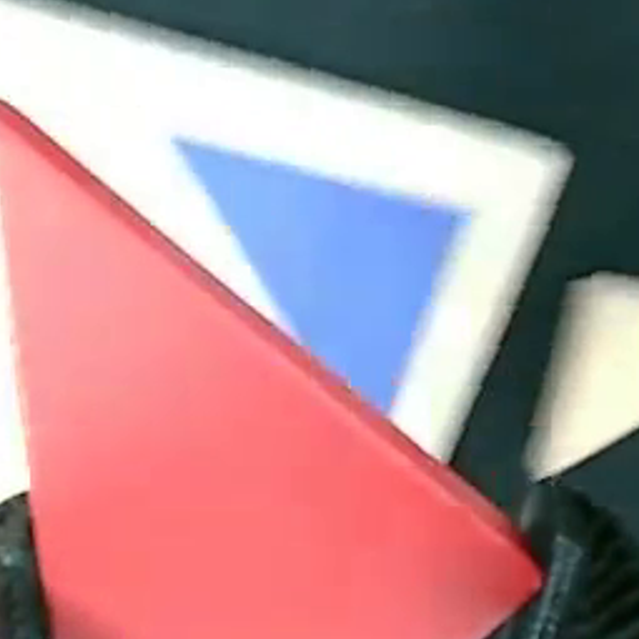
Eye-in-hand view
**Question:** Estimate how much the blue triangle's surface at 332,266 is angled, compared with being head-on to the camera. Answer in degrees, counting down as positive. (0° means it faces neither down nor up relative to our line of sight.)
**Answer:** 22

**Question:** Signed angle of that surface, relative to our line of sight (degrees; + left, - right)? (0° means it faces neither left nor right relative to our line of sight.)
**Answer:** -1

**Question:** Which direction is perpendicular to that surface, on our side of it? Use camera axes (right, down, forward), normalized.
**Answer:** x=0.00, y=0.42, z=-0.91

